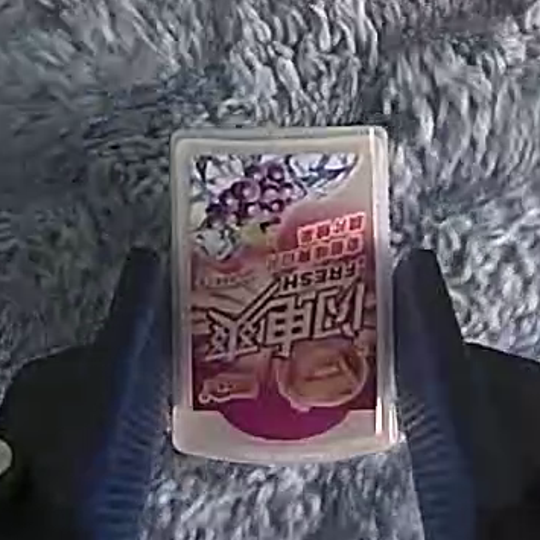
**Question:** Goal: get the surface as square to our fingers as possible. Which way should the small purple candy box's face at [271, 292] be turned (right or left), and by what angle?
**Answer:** turn it right by 1 deg

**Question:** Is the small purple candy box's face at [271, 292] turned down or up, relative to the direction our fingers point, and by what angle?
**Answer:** up by 28 deg

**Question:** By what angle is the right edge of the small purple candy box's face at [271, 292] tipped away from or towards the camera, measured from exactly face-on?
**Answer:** towards the camera by 1 deg

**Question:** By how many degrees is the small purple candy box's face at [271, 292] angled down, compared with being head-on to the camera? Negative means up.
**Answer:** 1

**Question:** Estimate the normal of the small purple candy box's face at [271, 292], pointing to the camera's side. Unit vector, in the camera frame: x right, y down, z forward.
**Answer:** x=-0.02, y=0.00, z=-1.00

